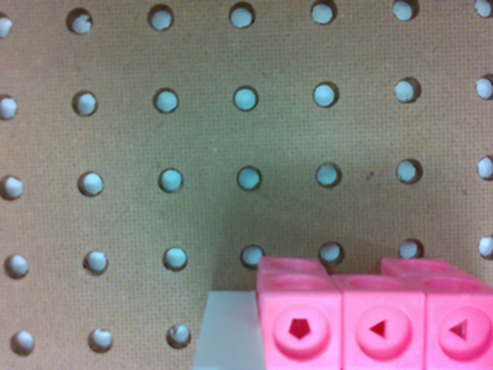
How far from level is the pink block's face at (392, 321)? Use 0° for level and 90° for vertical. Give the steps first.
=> Normal (right, down, forward): x=-0.03, y=-0.03, z=-1.00
Up: x=0.00, y=0.06, z=-1.00
Result: 5°.
